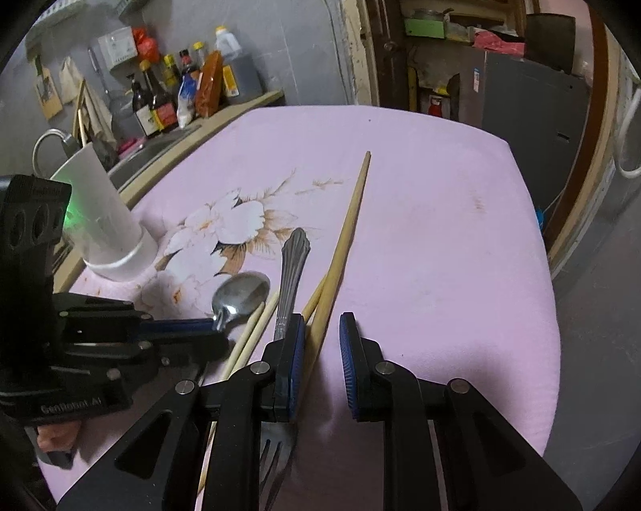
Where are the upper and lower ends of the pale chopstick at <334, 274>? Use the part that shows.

<369, 151> and <296, 396>

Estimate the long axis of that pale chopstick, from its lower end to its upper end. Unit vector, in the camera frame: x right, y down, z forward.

(0.27, -0.77, 0.58)

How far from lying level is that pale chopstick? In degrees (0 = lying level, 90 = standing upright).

0 degrees.

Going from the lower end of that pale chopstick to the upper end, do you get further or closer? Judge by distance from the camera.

Further.

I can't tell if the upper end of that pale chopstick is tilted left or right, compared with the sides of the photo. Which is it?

Right.

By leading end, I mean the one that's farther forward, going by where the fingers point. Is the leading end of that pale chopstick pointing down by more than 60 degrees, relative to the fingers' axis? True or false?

False.

